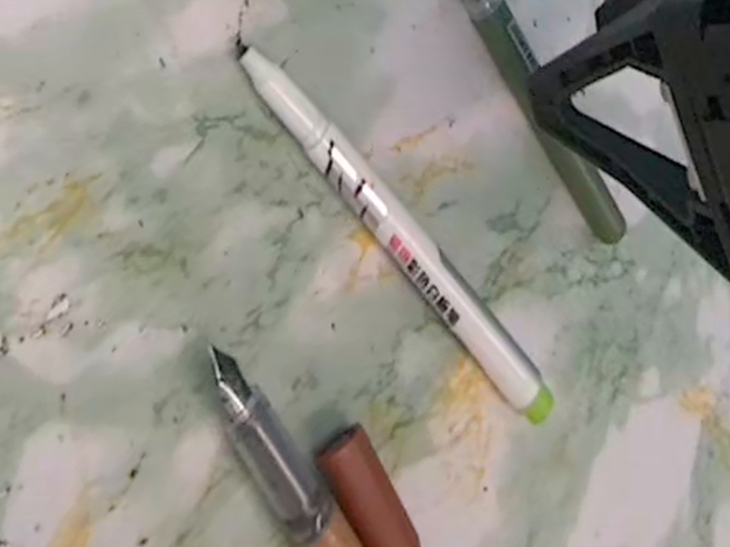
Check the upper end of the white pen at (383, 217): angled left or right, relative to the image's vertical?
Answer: Left.
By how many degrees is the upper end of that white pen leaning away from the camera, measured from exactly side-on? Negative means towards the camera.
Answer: -27
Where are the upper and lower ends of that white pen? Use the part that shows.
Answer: (239, 43) and (547, 413)
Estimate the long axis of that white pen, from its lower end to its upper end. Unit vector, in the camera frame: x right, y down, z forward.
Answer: x=-0.65, y=-0.62, z=-0.45
